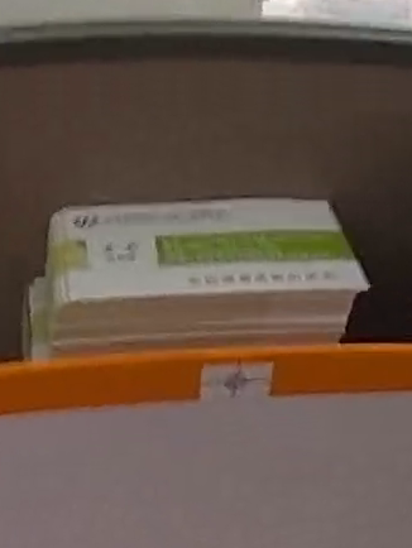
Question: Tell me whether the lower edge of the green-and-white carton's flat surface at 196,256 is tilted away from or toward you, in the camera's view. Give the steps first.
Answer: Normal (right, down, forward): [0.05, -0.80, -0.60]
Result: Toward.

